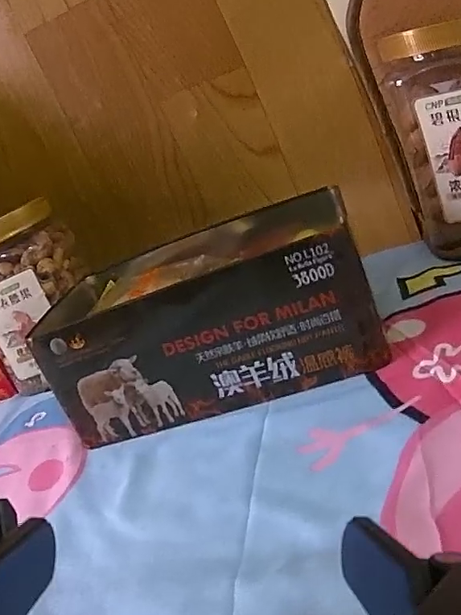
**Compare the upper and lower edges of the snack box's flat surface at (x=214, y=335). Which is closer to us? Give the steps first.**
Normal (right, down, forward): x=-0.11, y=0.37, z=-0.92
Result: Upper.

